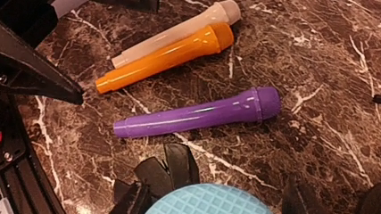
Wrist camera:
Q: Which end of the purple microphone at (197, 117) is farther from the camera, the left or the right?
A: the left end
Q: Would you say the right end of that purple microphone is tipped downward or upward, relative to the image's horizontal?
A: upward
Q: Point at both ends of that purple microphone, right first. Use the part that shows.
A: (280, 99) and (114, 131)
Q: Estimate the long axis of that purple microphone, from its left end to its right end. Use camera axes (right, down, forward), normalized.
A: (0.97, -0.19, -0.18)
